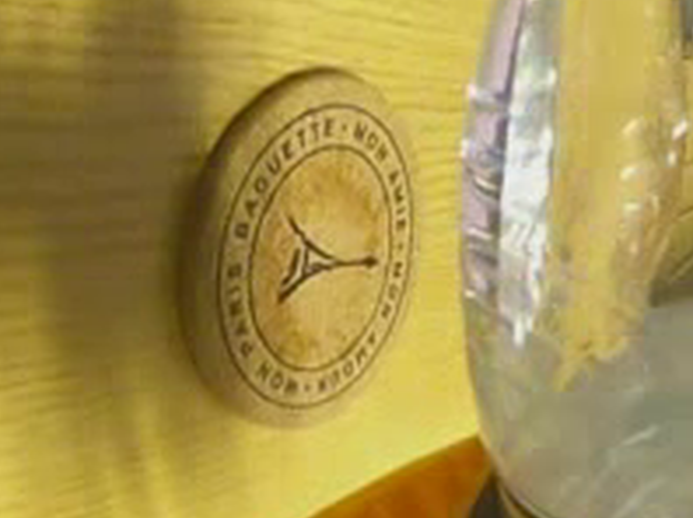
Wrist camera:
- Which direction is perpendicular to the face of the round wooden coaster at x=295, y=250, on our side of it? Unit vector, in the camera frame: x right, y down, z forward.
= x=0.82, y=0.14, z=-0.55
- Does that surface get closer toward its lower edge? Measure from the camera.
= no
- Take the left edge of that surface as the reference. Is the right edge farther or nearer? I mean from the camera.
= farther
